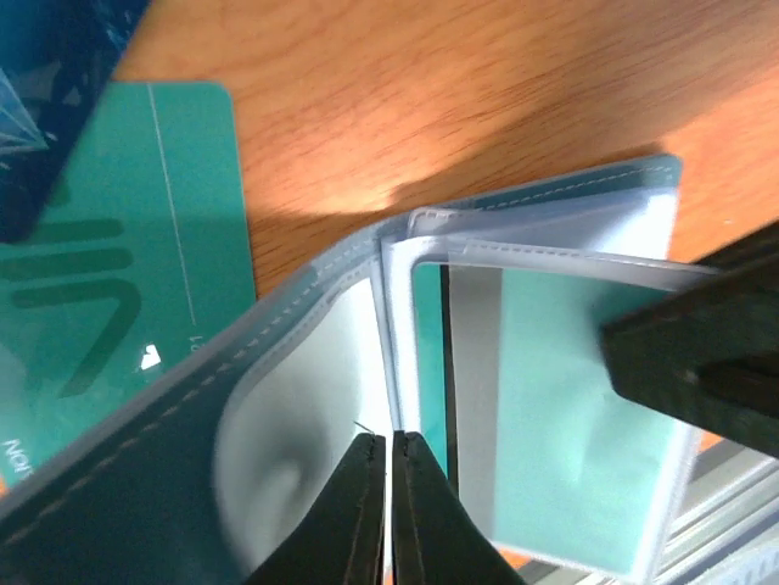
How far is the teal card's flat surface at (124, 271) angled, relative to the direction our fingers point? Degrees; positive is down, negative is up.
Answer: 2
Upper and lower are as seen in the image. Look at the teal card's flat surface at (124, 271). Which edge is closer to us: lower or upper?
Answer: The upper edge
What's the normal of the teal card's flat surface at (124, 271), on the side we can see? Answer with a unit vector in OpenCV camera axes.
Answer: [0.36, 0.45, -0.82]
